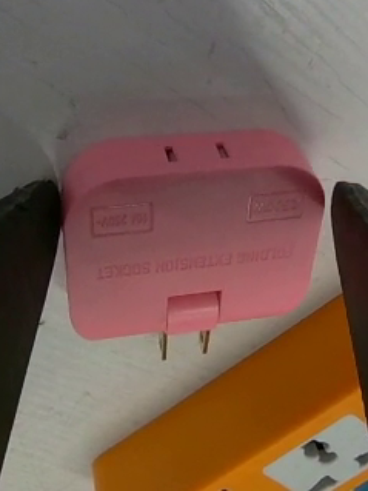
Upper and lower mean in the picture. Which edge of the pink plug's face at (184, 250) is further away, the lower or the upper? the lower edge
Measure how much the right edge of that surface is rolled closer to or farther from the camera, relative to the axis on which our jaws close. 14° farther from the camera
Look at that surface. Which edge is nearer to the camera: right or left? the left edge
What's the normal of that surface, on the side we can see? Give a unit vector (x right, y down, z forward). (0.19, 0.60, -0.78)
